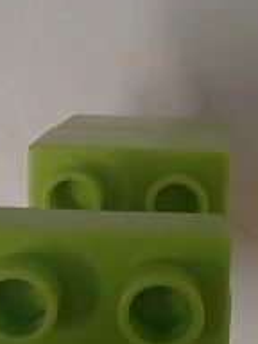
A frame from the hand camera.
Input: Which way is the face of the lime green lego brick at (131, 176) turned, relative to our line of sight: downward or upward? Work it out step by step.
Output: Normal (right, down, forward): [-0.02, 0.19, -0.98]
Result: Downward
